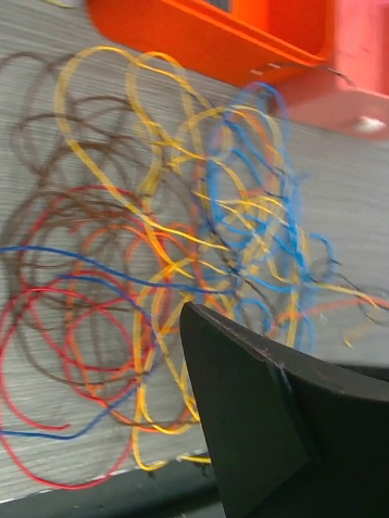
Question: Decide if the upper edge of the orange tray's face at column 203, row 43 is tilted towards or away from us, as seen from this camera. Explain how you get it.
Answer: Normal (right, down, forward): x=-0.03, y=1.00, z=-0.04
Result: towards

